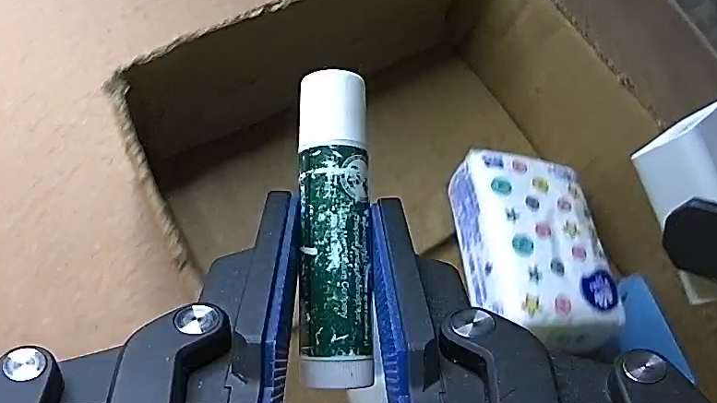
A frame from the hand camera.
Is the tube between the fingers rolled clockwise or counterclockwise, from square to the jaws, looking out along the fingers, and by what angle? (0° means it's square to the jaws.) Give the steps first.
Ends: upper (334, 68); lower (335, 389)
Axis, lower to upper (right, down, forward): x=-0.01, y=-0.98, z=0.20
Fingers: x=-0.05, y=-0.49, z=0.87
Result: 0°
